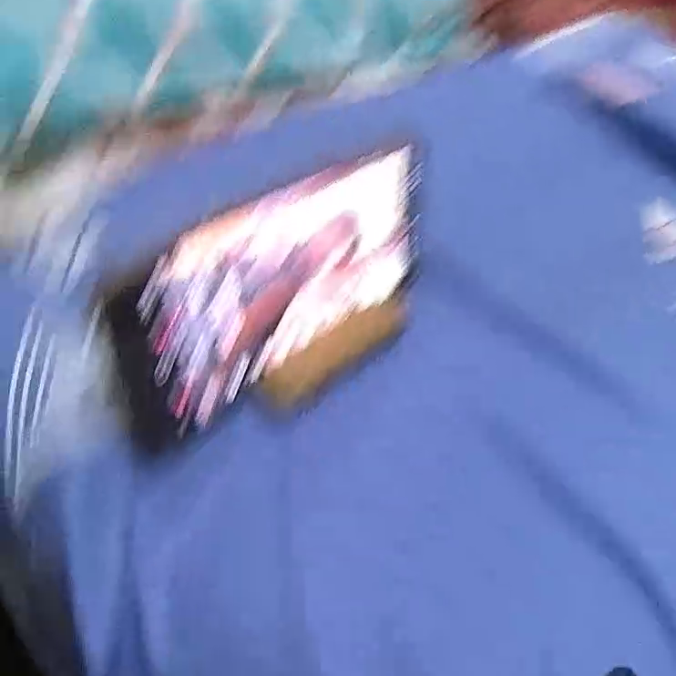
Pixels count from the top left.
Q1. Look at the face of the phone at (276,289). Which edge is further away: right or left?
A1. The right edge.

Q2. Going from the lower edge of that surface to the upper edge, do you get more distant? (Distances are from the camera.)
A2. No.

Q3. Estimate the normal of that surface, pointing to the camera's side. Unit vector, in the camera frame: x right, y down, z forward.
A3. x=0.66, y=0.26, z=-0.70

